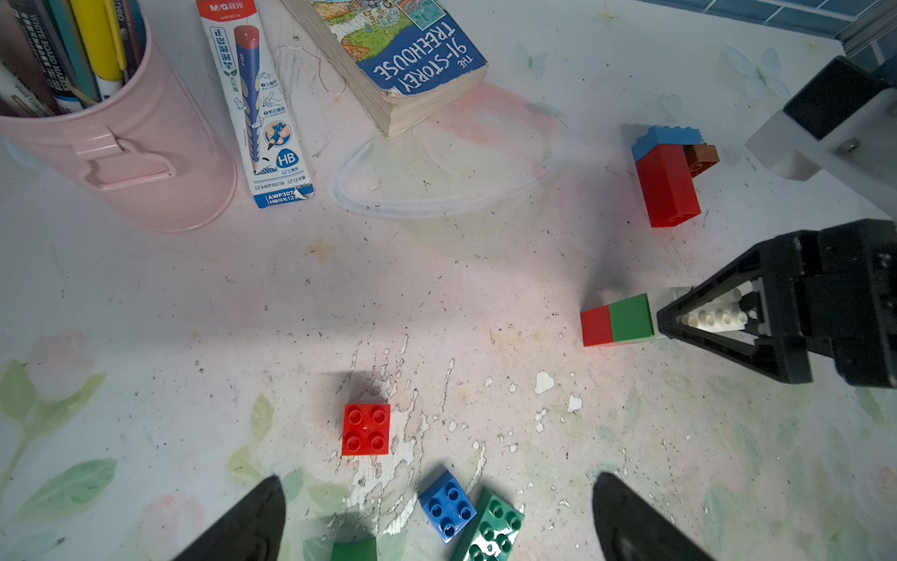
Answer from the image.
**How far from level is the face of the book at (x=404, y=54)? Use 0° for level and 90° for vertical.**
7 degrees

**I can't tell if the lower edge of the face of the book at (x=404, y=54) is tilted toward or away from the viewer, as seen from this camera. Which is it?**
Toward

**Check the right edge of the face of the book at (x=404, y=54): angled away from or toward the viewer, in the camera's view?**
Away

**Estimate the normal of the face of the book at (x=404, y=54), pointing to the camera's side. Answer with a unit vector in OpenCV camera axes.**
(0.29, -0.35, -0.89)

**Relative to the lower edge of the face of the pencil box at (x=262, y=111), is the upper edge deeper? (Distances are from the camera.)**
Yes

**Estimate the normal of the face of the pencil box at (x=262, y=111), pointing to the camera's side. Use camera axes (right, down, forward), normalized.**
(0.20, -0.25, -0.95)

